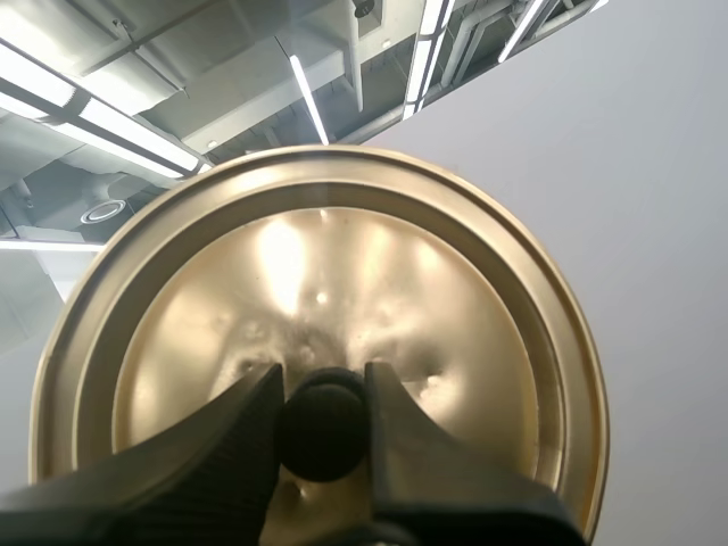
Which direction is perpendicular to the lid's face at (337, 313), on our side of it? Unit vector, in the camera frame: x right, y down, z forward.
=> (0.05, -0.13, -0.99)
